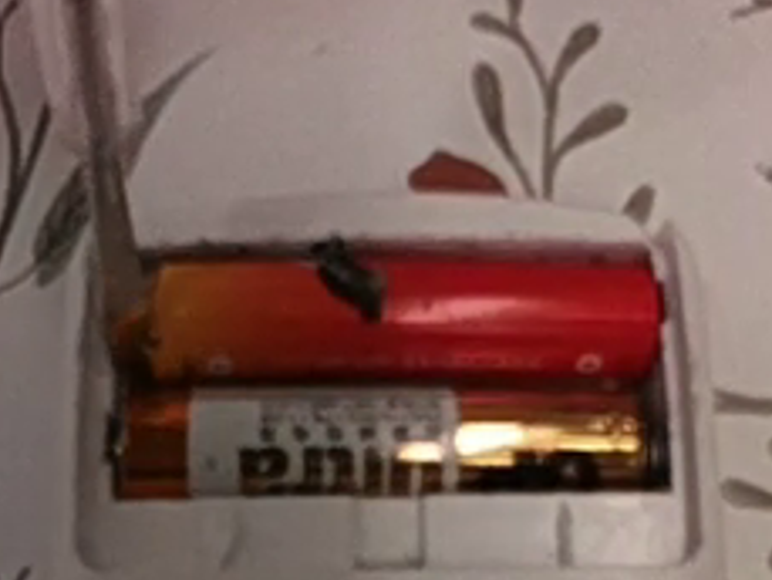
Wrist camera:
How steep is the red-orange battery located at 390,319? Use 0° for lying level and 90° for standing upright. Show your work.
Ends: left 119,320; right 661,328
Axis, right to left (right, down, forward): x=-1.00, y=-0.01, z=-0.01
Up: x=-0.14, y=-0.39, z=-0.91
Result: 9°.
